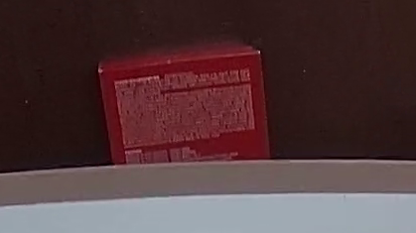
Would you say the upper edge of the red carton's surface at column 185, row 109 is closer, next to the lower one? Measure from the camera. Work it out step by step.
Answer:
Normal (right, down, forward): (0.13, 0.16, -0.98)
Result: yep
